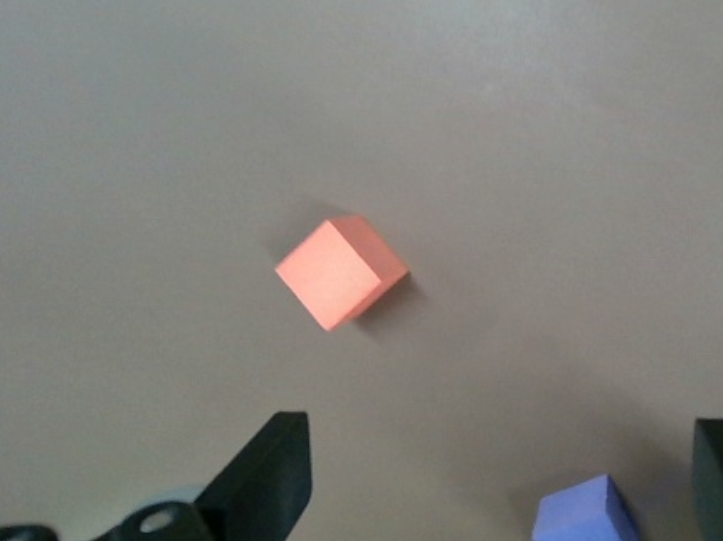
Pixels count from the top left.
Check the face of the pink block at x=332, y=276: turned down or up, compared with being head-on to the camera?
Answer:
down
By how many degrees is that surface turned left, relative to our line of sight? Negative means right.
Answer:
25
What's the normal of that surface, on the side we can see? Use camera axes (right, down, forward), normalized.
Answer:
(-0.39, 0.15, -0.91)
